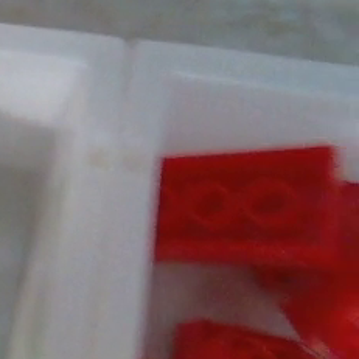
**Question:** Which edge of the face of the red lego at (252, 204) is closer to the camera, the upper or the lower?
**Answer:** The lower edge

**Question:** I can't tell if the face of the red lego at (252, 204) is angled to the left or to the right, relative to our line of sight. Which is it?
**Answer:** To the left

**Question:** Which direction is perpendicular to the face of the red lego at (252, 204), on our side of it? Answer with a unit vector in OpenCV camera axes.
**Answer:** x=-0.28, y=-0.31, z=-0.91

